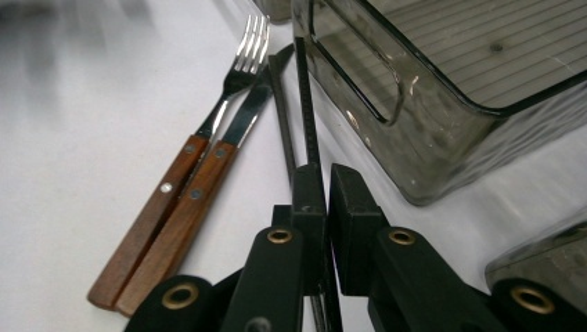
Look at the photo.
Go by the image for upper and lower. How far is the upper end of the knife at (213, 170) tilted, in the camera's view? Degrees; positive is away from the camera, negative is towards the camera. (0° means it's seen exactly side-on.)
31

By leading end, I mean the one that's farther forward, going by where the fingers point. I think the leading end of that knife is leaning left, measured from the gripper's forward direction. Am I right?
nope

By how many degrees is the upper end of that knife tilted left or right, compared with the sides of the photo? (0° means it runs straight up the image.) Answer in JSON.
{"direction": "right", "degrees": 30}

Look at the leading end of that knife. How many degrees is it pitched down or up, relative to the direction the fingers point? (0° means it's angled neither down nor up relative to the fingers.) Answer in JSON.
{"direction": "up", "degrees": 38}

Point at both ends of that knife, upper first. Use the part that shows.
(288, 43) and (128, 316)

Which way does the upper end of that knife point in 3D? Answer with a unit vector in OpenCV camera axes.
x=0.33, y=-0.78, z=0.53

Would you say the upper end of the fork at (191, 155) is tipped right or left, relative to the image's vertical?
right

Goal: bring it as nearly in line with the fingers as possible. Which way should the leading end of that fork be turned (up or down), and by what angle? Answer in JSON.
{"turn": "down", "degrees": 40}

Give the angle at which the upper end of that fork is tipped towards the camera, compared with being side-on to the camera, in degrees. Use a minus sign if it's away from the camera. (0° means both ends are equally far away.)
-32

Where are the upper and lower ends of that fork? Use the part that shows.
(273, 23) and (98, 306)

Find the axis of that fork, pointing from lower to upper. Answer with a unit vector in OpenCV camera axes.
x=0.31, y=-0.80, z=0.51

